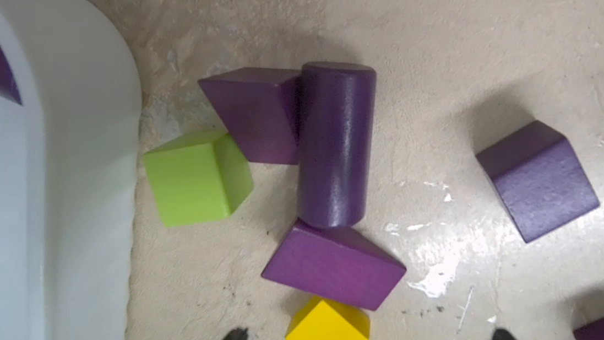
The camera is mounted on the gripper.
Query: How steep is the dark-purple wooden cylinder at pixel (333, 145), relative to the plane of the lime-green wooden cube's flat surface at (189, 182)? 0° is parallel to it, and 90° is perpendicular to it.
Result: 1°
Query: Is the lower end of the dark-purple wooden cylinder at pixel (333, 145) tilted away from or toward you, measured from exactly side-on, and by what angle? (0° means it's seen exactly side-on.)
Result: 18° away from me
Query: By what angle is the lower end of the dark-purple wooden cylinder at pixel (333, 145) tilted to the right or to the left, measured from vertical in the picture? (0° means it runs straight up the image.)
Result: 2° to the left
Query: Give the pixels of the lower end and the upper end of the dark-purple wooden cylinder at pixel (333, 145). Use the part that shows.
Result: (329, 228) and (336, 63)
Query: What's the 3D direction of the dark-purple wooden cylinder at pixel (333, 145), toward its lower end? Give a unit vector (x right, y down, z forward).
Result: x=-0.01, y=0.93, z=0.36
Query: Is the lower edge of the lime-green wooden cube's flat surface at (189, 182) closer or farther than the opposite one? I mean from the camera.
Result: farther
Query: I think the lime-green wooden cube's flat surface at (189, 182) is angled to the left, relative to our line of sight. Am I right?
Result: yep
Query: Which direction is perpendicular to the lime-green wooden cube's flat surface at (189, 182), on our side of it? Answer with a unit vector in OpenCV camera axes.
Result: x=-0.19, y=0.33, z=-0.93
